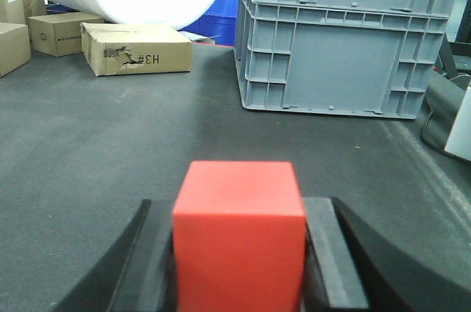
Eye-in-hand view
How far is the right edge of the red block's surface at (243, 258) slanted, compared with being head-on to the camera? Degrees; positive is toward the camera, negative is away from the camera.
-2
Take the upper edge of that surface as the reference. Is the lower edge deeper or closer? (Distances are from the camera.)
deeper
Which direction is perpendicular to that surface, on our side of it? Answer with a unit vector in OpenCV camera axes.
(0.00, 0.42, -0.91)
